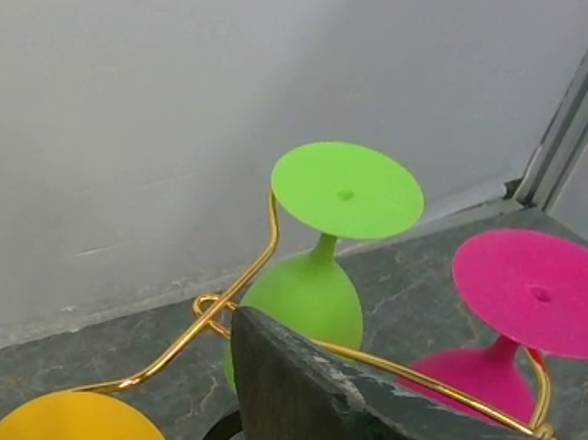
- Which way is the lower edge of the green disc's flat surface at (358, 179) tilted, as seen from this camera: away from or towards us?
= towards us
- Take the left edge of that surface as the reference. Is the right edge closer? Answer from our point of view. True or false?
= false
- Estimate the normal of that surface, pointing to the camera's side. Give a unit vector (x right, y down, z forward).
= [0.13, -0.67, -0.73]
